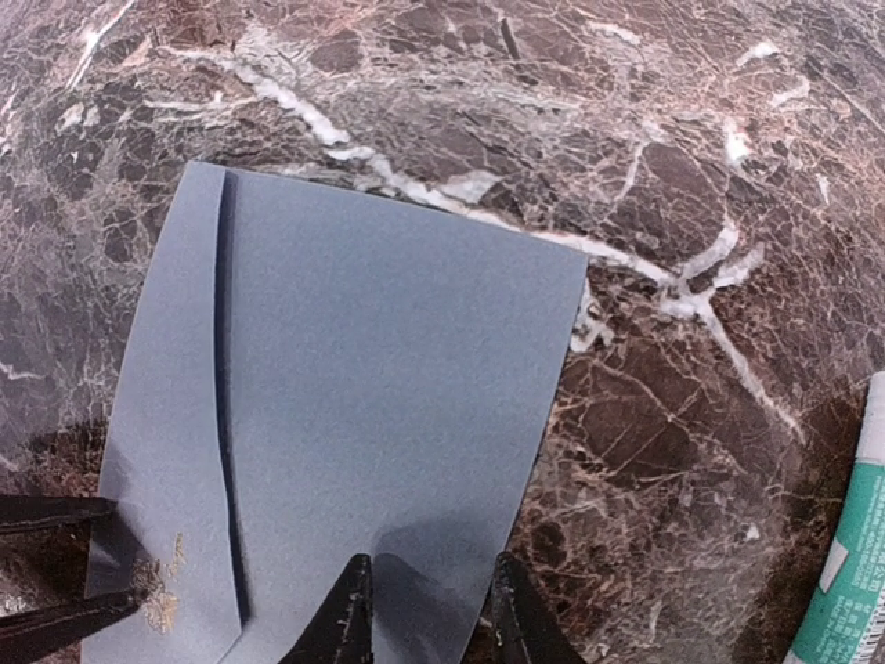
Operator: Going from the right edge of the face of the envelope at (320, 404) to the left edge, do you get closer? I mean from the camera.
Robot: No.
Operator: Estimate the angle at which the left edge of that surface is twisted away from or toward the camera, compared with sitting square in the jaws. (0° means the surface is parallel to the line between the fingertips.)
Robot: Away from the camera by 6°.
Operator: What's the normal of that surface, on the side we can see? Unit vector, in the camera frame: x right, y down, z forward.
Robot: [-0.08, -0.15, -0.98]
